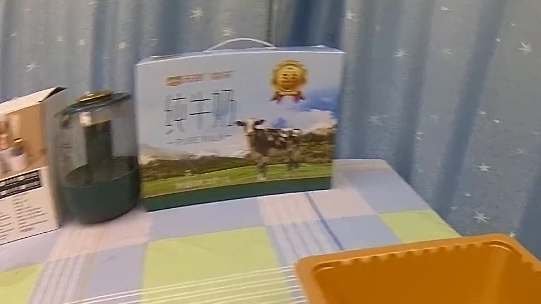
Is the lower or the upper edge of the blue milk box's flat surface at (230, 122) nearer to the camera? upper
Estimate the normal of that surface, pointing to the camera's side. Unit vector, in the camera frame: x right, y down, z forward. [0.14, 0.25, -0.96]
